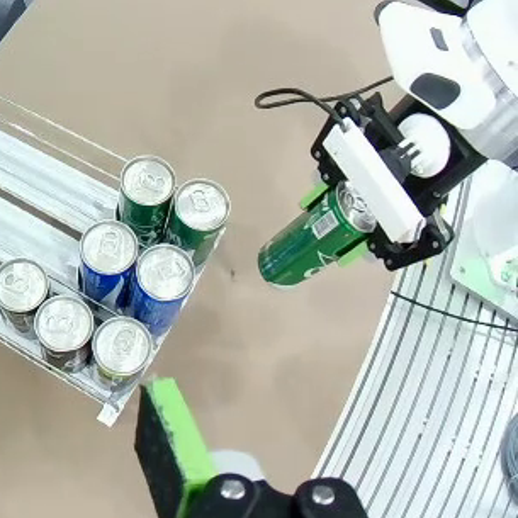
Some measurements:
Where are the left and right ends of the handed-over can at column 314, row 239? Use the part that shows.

column 263, row 277 and column 364, row 201

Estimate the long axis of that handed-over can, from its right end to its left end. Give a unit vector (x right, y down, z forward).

x=-0.52, y=0.39, z=0.76

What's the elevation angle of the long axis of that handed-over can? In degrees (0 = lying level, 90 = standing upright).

72 degrees

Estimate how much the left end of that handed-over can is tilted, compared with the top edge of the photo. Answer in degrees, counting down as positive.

37

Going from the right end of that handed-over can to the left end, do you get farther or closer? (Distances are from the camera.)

Farther

